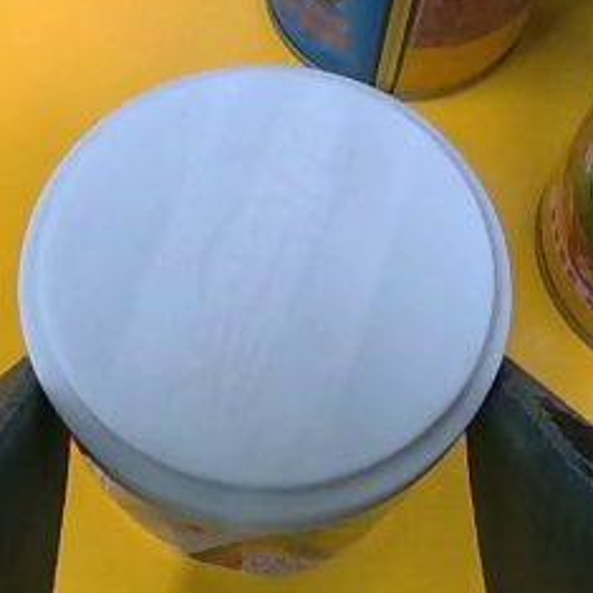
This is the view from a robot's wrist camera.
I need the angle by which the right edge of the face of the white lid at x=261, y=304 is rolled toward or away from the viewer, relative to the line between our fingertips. 0 degrees
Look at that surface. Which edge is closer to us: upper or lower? Lower
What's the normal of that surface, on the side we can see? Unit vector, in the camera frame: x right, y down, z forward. [0.02, -0.19, -0.98]
